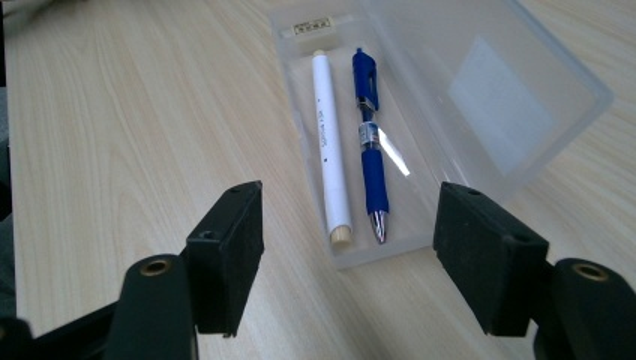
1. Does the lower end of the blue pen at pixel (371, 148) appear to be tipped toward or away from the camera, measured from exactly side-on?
toward
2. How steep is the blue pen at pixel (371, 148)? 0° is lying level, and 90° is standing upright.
0°
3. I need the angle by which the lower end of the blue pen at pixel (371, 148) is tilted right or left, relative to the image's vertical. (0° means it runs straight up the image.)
5° right
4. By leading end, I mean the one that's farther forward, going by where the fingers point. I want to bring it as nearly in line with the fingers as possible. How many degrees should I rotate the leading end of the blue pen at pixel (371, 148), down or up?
turn it 41° down
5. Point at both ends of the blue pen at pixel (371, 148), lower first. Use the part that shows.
(380, 243) and (361, 48)
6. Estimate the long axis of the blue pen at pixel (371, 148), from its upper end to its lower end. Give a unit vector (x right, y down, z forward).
(-0.01, 0.86, -0.51)
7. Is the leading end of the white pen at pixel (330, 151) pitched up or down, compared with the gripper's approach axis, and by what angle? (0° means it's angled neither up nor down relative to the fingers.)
42° up
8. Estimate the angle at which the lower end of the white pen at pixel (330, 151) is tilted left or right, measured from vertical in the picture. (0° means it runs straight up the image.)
6° right
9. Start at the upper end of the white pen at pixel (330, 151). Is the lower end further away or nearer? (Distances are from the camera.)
nearer
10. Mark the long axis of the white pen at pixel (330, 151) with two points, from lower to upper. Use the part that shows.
(341, 248) and (319, 50)
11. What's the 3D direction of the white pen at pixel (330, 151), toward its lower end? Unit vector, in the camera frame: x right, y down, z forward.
(0.07, 0.86, -0.50)
